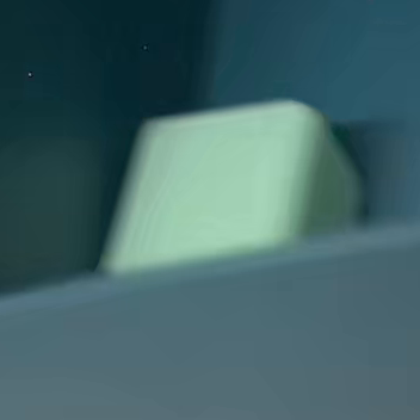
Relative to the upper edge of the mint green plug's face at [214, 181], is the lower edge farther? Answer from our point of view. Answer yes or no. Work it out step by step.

Normal (right, down, forward): [-0.51, -0.59, -0.62]
Result: No

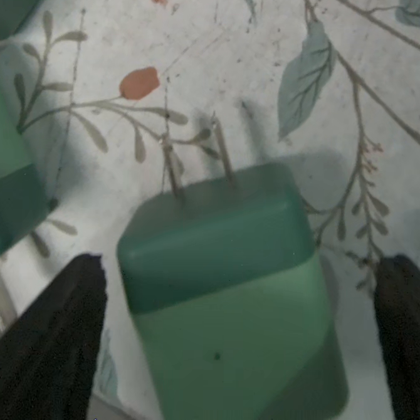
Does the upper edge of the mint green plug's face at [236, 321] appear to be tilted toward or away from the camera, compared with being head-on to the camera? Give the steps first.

Normal (right, down, forward): [-0.06, 0.36, -0.93]
Result: Toward

